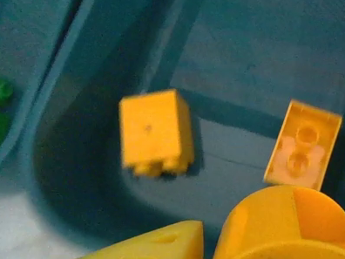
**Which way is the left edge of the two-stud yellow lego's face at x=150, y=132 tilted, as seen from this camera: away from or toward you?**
away from me

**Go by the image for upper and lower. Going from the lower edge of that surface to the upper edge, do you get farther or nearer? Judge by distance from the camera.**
farther

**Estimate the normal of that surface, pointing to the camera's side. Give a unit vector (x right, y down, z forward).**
[-0.27, -0.21, -0.94]

